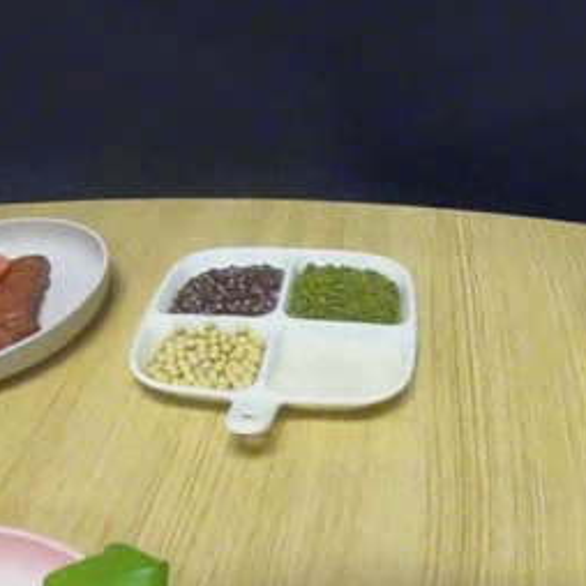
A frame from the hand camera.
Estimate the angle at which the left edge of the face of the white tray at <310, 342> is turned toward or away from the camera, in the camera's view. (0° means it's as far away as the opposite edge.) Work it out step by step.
Normal (right, down, forward): [-0.06, -0.83, -0.56]
Result: away by 4 degrees
